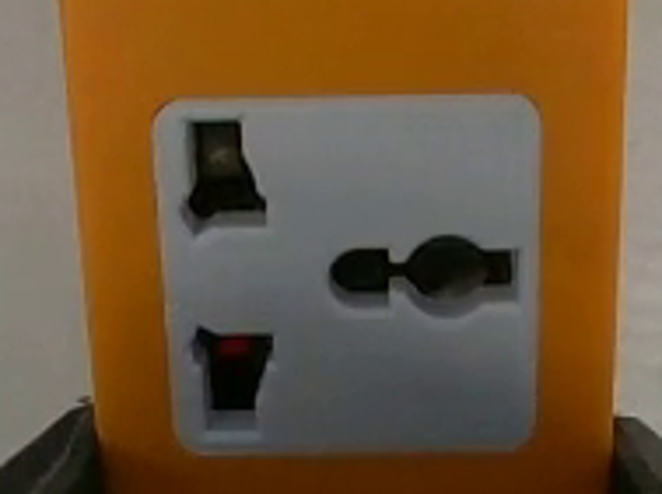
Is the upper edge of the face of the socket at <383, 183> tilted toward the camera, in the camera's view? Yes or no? yes
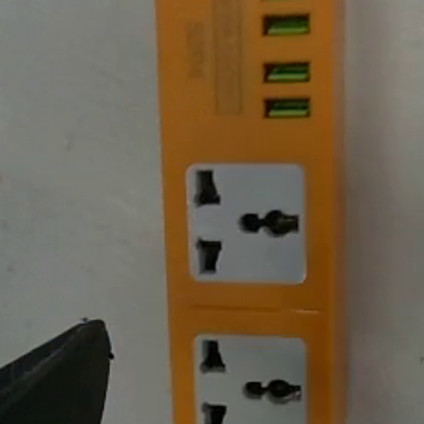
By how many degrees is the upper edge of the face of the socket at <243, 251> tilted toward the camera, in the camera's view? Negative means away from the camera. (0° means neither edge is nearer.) 9
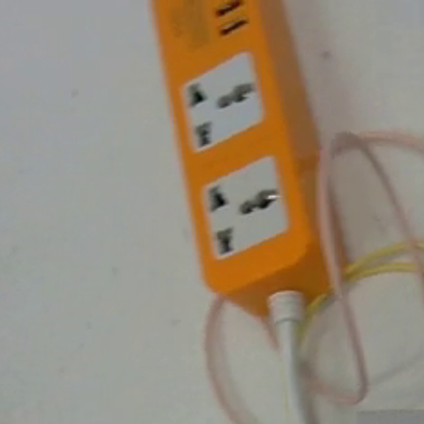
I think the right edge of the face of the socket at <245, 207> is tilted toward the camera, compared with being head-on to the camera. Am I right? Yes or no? yes
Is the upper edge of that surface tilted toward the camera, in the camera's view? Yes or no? no
